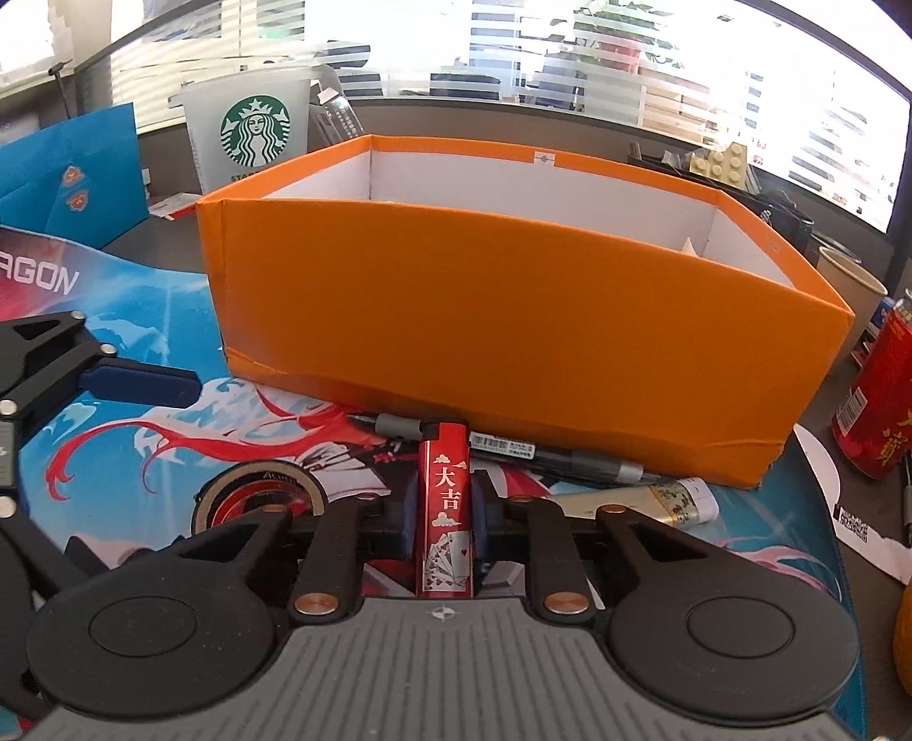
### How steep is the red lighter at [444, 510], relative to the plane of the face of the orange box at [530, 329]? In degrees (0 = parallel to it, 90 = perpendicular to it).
75 deg

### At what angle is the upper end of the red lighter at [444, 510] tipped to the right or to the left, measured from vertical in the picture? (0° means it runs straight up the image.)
to the right by 1 deg

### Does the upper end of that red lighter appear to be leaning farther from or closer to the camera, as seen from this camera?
farther from the camera

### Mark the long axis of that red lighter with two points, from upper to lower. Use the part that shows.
[445, 422] and [442, 598]

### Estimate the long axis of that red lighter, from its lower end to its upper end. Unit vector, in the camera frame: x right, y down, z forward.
[-0.01, -0.61, 0.79]

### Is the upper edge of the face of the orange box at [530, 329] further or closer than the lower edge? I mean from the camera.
closer

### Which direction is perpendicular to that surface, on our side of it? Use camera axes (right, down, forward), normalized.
[-0.25, 0.56, -0.79]

